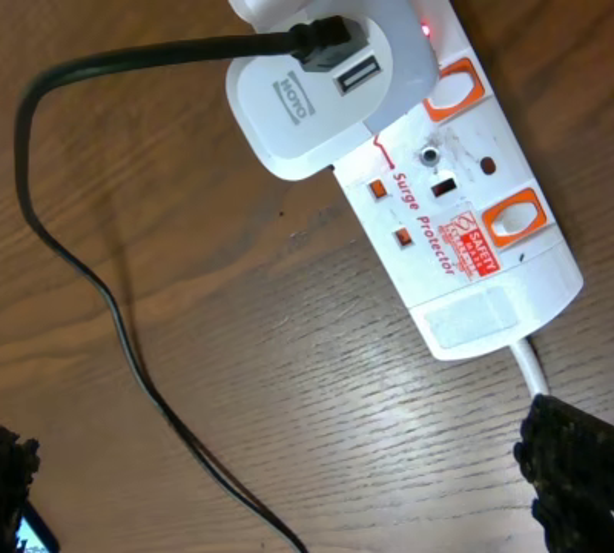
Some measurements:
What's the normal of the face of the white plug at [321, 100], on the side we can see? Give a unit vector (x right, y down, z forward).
x=-0.21, y=0.38, z=-0.90
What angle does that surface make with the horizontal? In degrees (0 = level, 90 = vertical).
3°
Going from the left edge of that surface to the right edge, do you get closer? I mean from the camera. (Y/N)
Y
